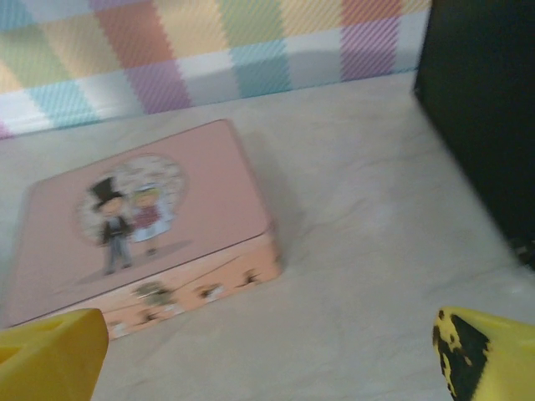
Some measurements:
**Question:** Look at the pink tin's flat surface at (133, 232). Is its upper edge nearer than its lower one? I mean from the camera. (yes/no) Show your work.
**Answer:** Normal (right, down, forward): [-0.15, -0.61, -0.78]
Result: no

